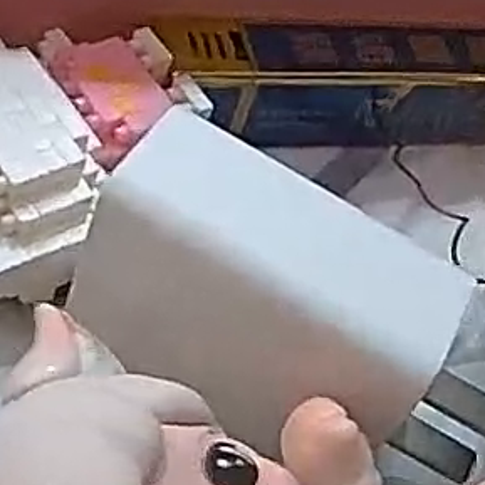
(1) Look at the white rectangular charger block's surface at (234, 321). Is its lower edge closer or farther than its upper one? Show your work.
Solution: Normal (right, down, forward): x=-0.33, y=0.40, z=-0.85
Result: farther
